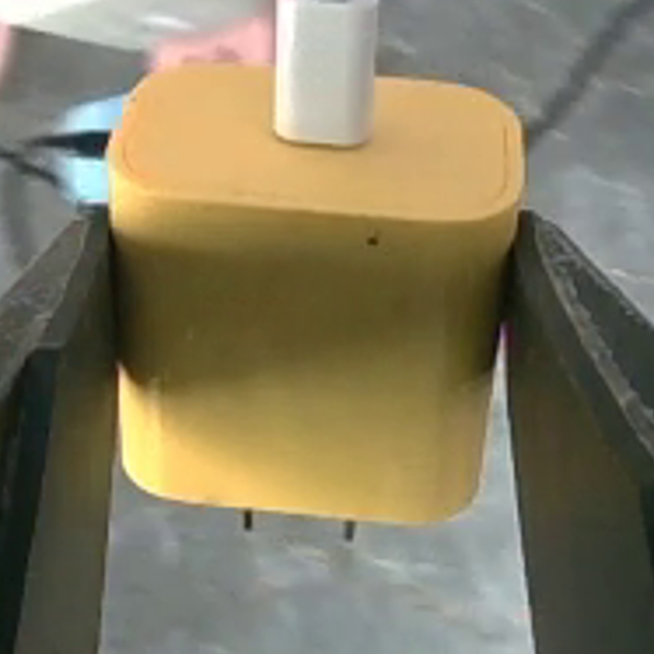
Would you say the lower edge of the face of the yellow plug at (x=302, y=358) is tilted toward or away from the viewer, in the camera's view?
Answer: Away from the viewer
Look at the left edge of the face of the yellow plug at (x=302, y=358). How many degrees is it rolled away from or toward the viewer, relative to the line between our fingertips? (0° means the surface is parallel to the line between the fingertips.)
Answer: 6° away from the viewer
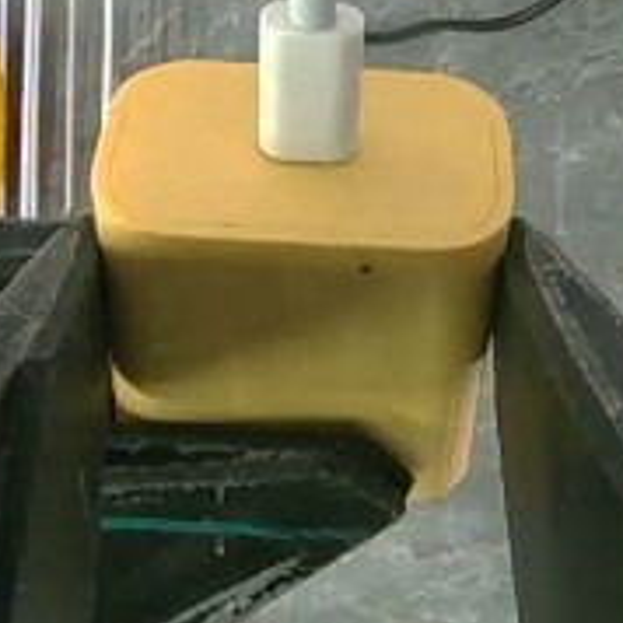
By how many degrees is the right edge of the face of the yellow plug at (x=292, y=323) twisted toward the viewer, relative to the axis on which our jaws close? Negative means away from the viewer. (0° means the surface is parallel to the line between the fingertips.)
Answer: 2
